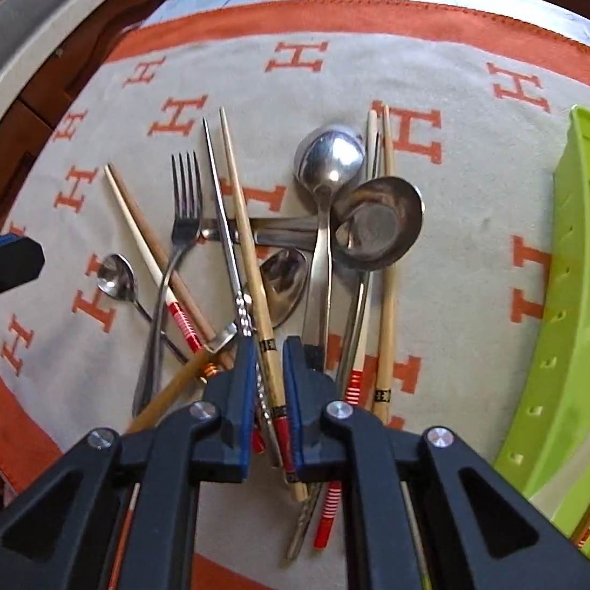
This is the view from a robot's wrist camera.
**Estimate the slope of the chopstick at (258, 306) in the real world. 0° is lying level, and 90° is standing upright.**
3 degrees.

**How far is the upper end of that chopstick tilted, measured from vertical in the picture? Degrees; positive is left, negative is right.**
11

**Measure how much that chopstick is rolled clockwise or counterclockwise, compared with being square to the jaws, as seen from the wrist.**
Counterclockwise by 14 degrees.

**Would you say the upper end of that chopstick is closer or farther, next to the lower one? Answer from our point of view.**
Farther.

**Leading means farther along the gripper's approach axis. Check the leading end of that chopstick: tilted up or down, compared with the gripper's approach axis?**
Up.

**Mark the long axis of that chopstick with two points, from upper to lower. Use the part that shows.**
(223, 108) and (297, 501)

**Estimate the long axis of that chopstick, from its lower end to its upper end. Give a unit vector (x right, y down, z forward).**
x=-0.22, y=-0.91, z=0.35

